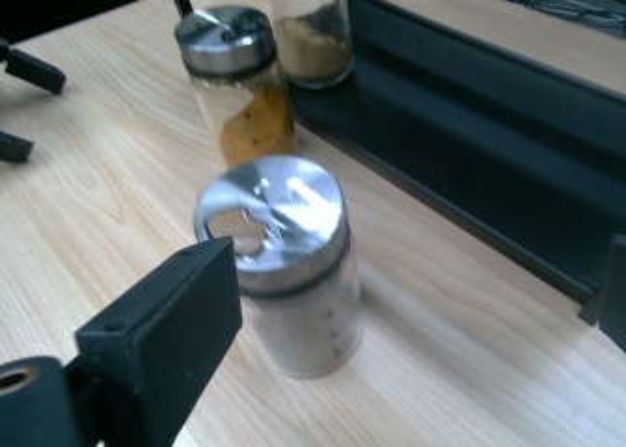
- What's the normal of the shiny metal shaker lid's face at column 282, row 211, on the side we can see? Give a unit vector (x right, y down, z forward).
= (-0.15, -0.56, -0.82)
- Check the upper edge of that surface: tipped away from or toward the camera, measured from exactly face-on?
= away
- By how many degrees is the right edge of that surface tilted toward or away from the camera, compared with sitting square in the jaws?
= 1° toward
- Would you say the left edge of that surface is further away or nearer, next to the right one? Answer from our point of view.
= further away
